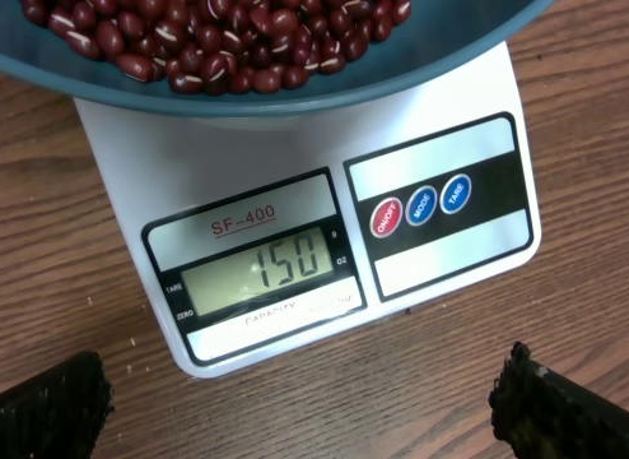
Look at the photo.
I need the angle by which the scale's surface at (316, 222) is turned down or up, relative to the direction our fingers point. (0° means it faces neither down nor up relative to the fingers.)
up by 16°
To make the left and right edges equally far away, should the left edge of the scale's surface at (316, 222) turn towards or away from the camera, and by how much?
turn it away from the camera by 11°
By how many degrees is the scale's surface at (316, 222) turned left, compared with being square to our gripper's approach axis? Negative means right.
-11
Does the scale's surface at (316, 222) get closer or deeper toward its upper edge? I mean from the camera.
closer
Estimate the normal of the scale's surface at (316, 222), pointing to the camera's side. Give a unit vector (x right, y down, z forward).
[0.18, 0.17, -0.97]
